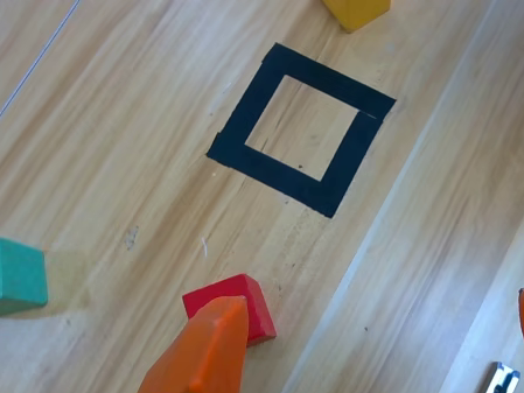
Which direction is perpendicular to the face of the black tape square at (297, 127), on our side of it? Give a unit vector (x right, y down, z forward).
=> x=-0.20, y=-0.34, z=-0.92
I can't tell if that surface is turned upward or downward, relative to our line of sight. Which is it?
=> Upward.
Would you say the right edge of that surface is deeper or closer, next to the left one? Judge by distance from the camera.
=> Closer.
